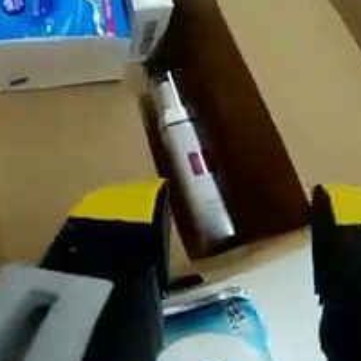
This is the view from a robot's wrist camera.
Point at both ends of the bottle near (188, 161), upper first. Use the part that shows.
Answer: (160, 75) and (220, 245)
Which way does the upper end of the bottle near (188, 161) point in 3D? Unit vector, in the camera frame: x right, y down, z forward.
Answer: [-0.30, -0.92, 0.27]
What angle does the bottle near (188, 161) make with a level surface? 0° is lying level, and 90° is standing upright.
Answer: 2°
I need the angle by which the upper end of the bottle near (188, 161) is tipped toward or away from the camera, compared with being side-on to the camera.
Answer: away from the camera by 19°
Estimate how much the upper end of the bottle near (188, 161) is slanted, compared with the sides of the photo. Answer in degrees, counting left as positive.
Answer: 20
